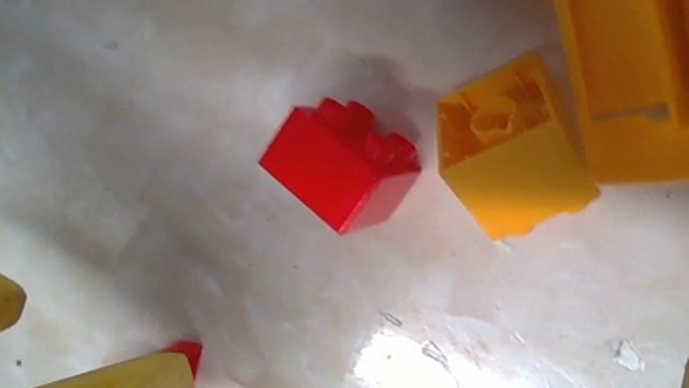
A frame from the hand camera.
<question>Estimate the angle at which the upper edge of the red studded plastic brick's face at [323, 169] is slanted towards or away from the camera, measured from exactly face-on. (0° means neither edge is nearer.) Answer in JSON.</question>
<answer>{"direction": "towards", "degrees": 4}</answer>
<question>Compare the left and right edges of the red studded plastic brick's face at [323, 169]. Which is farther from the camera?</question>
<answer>left</answer>
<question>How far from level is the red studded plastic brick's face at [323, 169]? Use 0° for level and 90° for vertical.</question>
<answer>2 deg</answer>
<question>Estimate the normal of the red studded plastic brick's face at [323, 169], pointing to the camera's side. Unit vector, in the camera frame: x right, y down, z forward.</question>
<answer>(-0.41, 0.10, -0.91)</answer>
